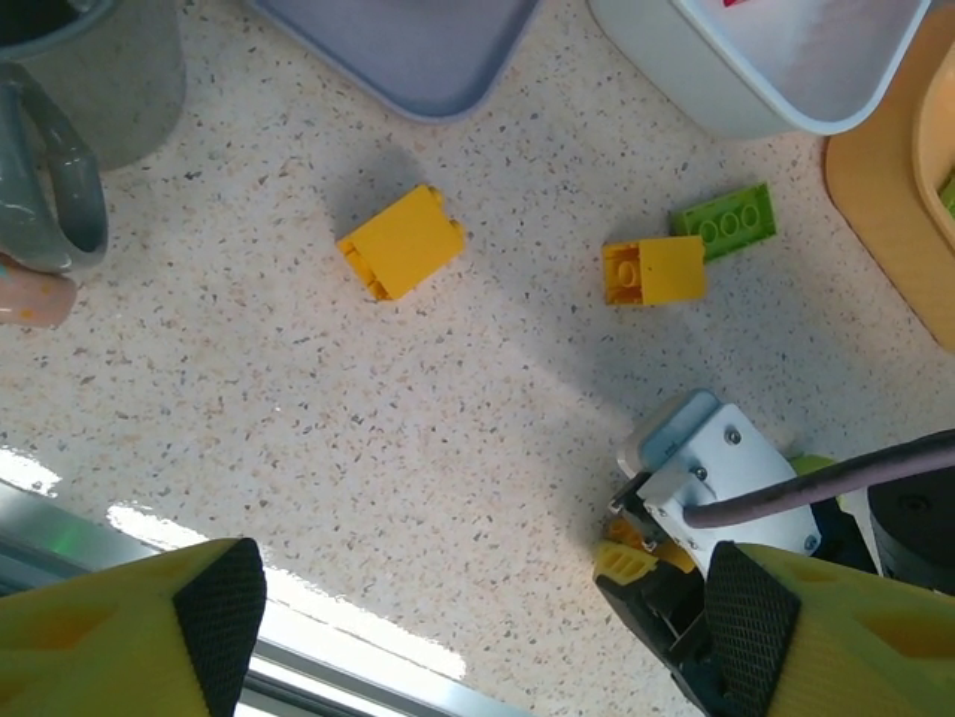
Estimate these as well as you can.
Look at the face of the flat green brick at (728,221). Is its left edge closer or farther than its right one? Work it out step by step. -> Normal (right, down, forward): x=0.36, y=0.11, z=-0.93
Result: Closer
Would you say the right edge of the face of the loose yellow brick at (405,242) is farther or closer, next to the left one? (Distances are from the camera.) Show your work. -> Normal (right, down, forward): x=0.37, y=0.10, z=-0.92
Result: Farther
